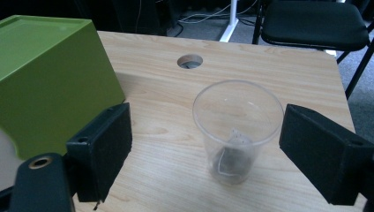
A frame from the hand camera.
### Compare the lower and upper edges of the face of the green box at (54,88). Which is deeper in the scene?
The lower edge

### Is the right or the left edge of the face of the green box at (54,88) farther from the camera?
The right edge

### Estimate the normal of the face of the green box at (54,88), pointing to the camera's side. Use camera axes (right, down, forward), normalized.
(0.94, 0.17, -0.28)

